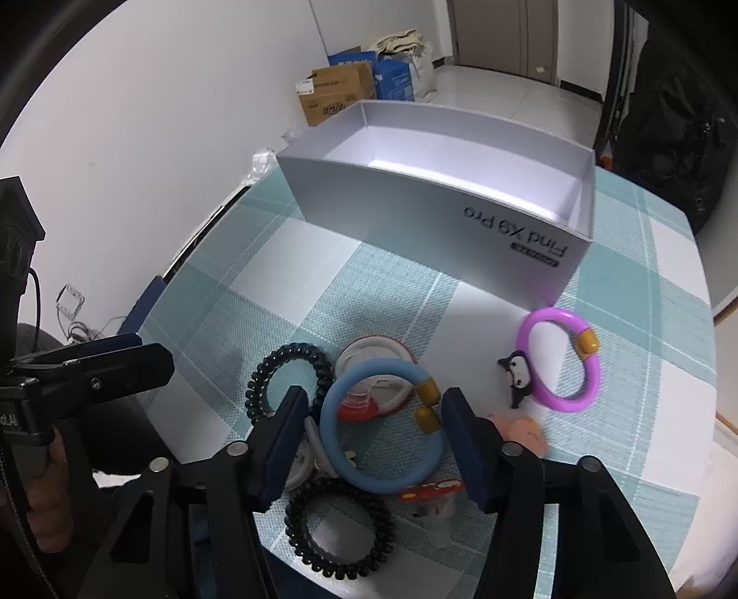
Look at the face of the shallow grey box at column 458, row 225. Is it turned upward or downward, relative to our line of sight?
downward
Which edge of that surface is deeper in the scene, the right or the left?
the left edge
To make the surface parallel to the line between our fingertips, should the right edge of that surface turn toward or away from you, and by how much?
turn it away from me by 33 degrees
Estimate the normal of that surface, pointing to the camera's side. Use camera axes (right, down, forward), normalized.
(-0.55, 0.75, -0.36)
